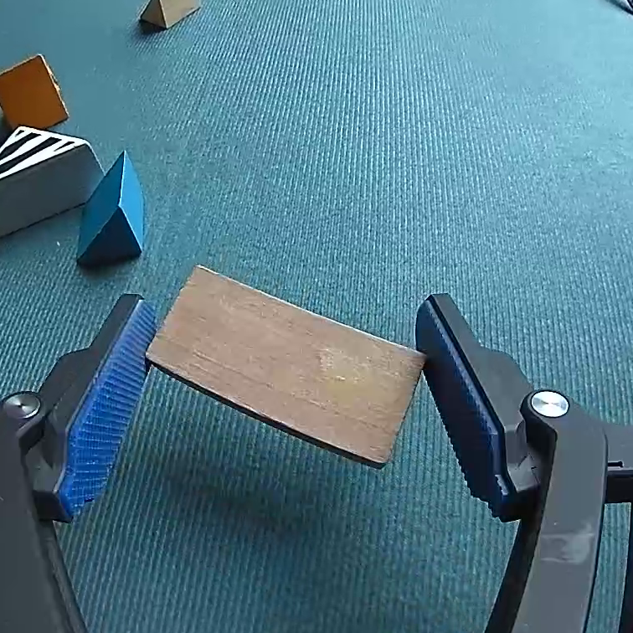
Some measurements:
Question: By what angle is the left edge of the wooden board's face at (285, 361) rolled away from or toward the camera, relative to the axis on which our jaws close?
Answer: 5 deg away from the camera.

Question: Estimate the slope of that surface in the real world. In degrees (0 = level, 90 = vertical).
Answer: 6 deg.

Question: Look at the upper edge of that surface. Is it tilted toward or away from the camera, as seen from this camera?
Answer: Away from the camera.

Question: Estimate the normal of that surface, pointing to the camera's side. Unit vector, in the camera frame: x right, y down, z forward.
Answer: [-0.04, -0.35, -0.94]

